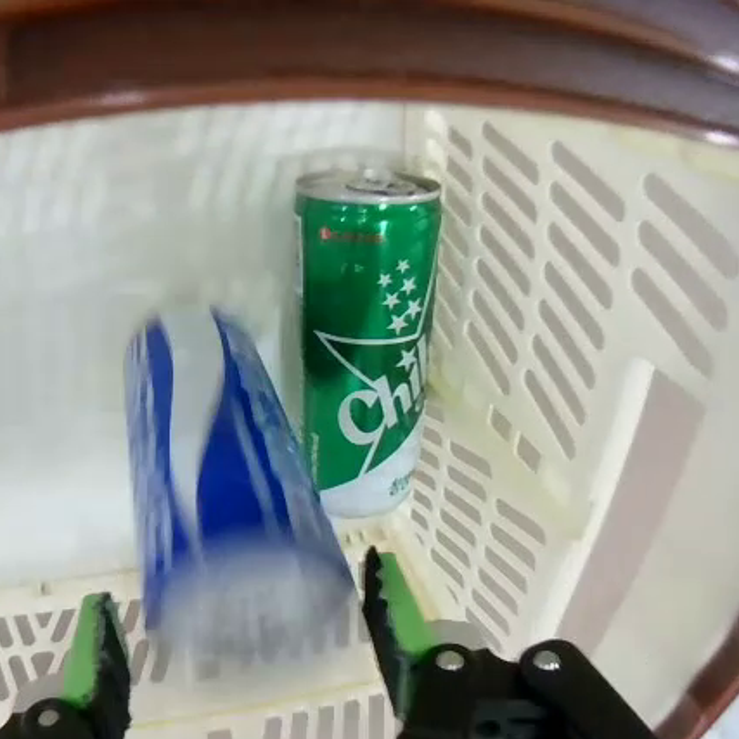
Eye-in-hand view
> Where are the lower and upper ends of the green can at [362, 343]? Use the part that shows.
[355, 515] and [362, 170]
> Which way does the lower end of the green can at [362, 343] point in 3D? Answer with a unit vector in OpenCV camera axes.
x=-0.03, y=0.90, z=0.42
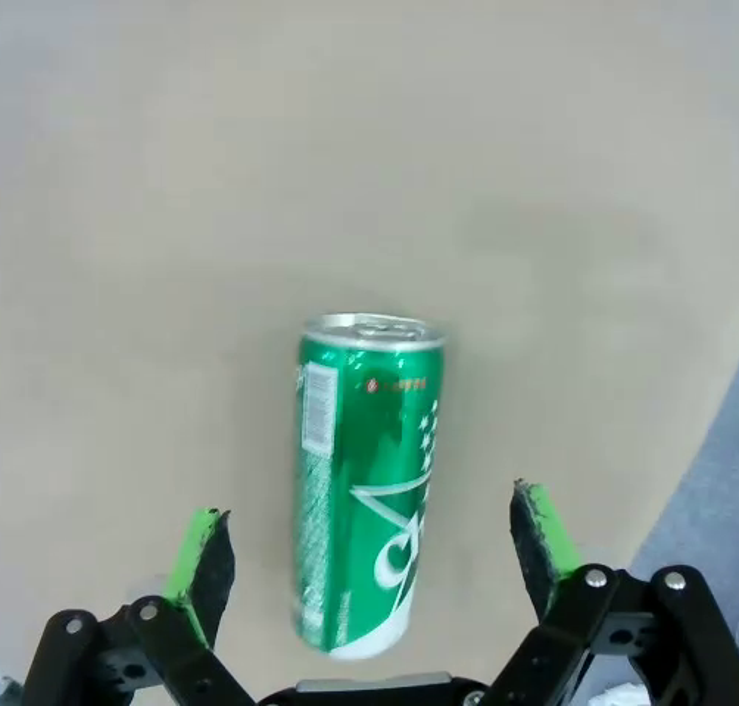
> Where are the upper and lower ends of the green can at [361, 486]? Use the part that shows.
[372, 314] and [351, 659]
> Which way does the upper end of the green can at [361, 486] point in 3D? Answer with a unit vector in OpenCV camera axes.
x=0.06, y=-0.97, z=-0.23
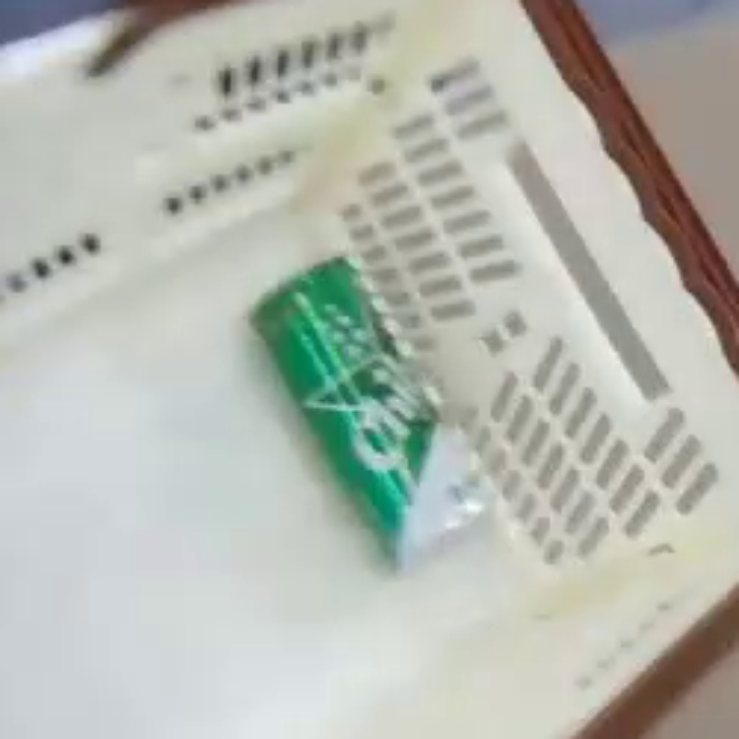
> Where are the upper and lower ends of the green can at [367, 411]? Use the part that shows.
[288, 281] and [450, 538]
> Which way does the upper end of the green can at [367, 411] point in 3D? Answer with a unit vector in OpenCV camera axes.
x=-0.54, y=-0.82, z=0.16
